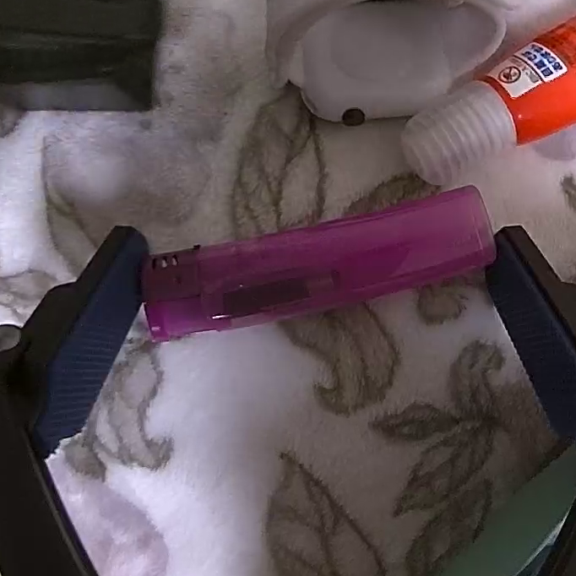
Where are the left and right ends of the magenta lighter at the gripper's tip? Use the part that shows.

143,303 and 489,219

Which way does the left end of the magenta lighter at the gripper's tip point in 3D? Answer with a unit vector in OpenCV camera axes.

x=-0.97, y=0.23, z=0.07

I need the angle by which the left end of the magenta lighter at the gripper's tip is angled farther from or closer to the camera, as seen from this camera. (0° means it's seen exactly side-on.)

0 deg

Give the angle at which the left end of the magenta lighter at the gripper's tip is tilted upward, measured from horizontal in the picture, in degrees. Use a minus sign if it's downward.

-14

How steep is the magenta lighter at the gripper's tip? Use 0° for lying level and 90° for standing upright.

2 deg

